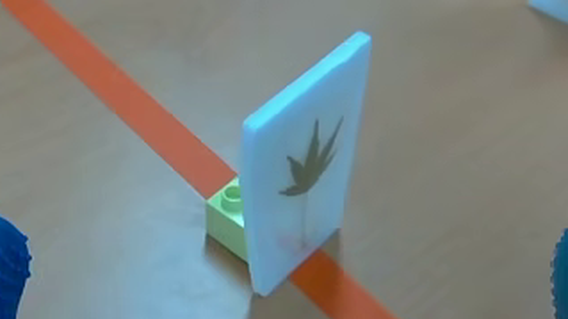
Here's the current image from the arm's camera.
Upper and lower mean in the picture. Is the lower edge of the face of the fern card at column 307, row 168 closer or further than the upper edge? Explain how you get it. Normal (right, down, forward): [0.78, 0.47, -0.42]
Result: further
